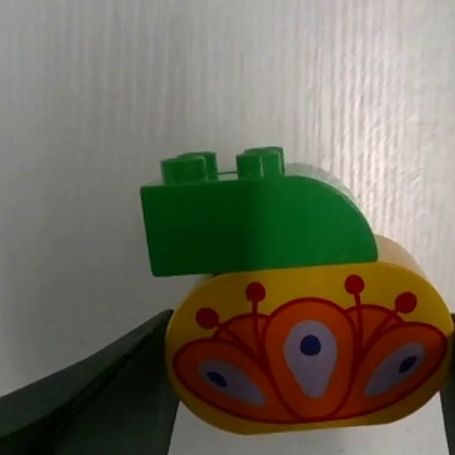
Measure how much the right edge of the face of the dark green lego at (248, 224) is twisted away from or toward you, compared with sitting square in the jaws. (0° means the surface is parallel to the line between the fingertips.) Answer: 2 deg away
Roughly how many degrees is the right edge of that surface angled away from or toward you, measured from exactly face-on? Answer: 7 deg toward
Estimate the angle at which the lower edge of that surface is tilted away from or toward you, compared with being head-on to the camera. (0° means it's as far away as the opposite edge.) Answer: 7 deg away
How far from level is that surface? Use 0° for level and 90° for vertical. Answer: 6 deg
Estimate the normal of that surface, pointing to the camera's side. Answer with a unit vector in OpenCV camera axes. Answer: x=-0.16, y=0.13, z=-0.98
